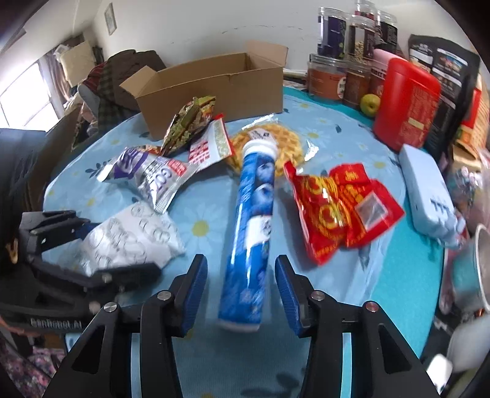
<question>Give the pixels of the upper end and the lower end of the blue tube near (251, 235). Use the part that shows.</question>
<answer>(262, 139) and (237, 331)</answer>
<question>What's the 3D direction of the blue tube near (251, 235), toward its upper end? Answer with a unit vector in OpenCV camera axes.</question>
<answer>x=0.13, y=-0.86, z=0.50</answer>
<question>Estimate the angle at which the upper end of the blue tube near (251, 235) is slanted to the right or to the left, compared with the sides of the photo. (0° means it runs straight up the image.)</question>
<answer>To the right by 7°.</answer>
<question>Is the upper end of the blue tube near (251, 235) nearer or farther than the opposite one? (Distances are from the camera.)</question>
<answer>Farther.</answer>
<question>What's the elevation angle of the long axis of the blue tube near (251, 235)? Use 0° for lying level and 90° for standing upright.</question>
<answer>10°.</answer>
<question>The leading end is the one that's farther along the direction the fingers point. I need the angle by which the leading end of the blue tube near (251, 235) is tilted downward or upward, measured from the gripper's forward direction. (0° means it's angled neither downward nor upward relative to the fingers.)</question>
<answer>Upward by 48°.</answer>
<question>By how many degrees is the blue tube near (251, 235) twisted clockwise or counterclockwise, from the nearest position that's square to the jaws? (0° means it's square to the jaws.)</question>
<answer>Clockwise by 11°.</answer>
